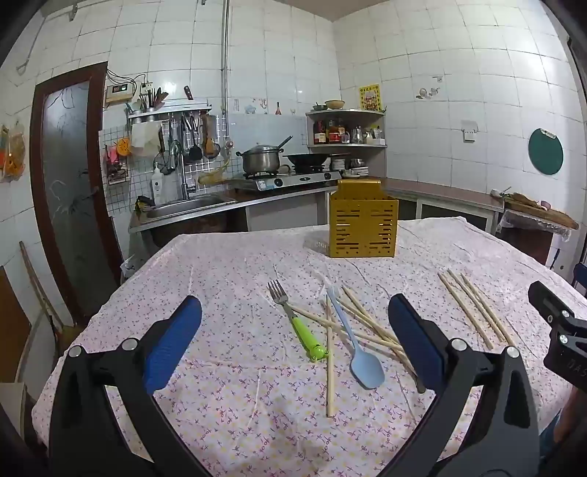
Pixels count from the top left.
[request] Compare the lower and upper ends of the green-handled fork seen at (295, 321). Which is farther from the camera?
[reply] the upper end
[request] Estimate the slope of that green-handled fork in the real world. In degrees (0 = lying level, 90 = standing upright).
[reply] 5 deg
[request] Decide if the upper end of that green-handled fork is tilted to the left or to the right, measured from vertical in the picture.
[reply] left
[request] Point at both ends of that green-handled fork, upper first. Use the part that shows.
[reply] (270, 281) and (321, 359)
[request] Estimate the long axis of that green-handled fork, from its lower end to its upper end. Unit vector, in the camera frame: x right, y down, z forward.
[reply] x=-0.34, y=-0.25, z=0.91
